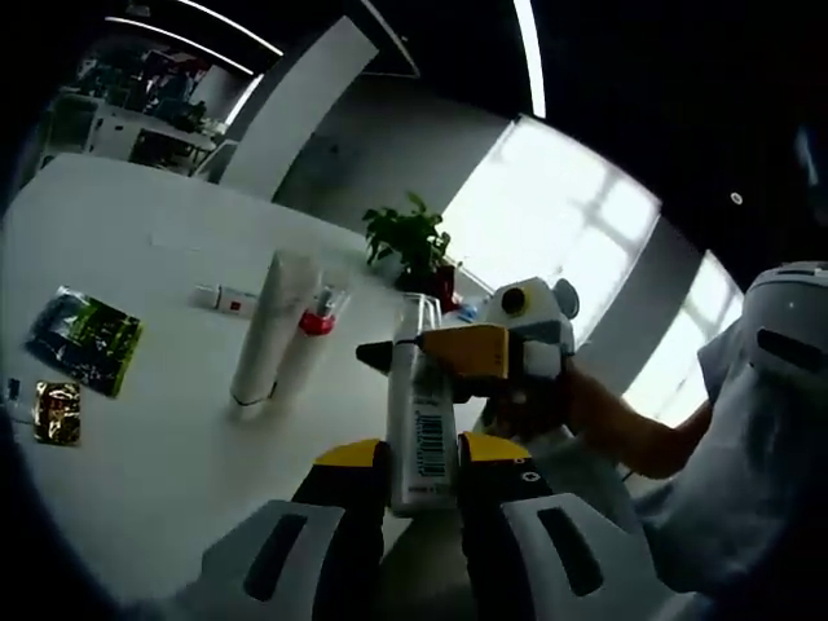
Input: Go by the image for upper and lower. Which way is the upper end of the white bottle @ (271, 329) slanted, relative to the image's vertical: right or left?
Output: Right
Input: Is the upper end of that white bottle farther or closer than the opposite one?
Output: Closer
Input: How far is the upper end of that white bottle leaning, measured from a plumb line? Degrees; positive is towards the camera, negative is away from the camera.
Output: -2
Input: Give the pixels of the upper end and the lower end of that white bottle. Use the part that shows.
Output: (304, 254) and (246, 407)
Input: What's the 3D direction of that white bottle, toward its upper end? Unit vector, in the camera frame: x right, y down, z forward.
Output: (0.53, -0.82, -0.23)
